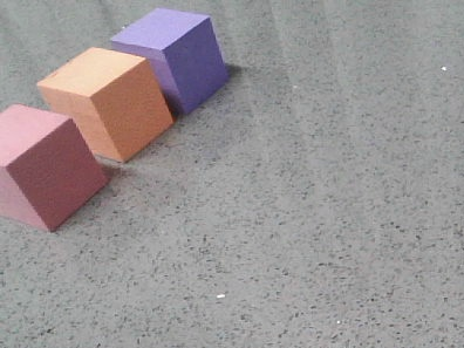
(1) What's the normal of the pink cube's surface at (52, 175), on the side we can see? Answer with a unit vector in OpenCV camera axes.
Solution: [0.77, 0.18, -0.61]
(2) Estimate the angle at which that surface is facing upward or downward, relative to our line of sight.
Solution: down by 13°
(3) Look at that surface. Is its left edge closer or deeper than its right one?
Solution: closer
